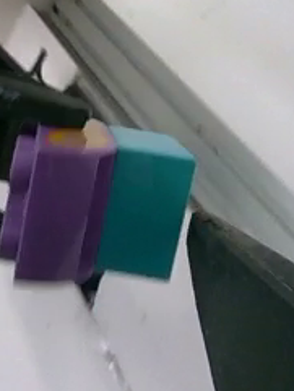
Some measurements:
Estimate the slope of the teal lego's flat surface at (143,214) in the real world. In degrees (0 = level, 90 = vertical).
67°
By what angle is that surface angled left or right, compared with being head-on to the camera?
right by 13°
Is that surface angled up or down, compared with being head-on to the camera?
down
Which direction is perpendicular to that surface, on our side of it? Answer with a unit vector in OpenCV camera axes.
x=0.22, y=0.21, z=-0.95
